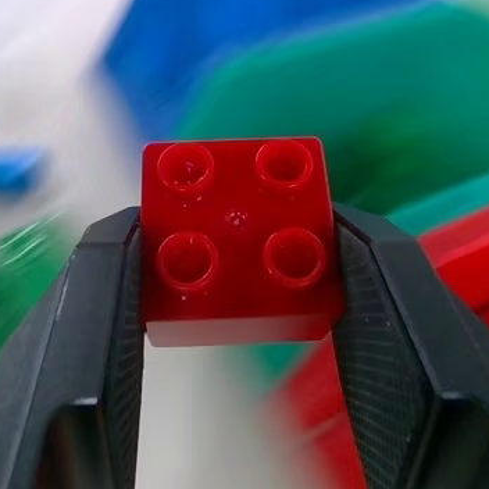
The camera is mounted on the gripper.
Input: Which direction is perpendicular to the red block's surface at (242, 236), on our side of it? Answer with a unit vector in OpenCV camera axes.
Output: x=0.05, y=-0.30, z=-0.95
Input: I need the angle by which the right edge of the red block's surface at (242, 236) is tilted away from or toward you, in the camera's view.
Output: 3 degrees away from me
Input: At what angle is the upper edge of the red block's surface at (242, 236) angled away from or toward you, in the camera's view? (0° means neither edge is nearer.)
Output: 18 degrees away from me
